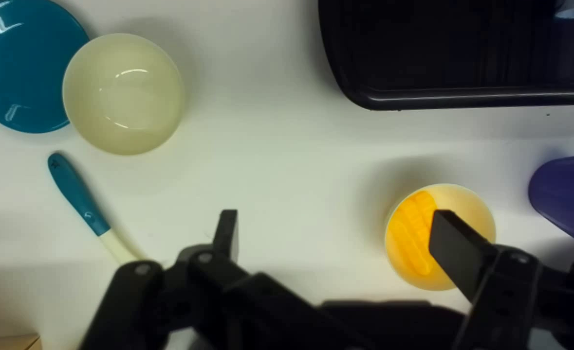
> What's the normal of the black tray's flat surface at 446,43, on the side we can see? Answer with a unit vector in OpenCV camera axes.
(0.07, 0.15, -0.99)
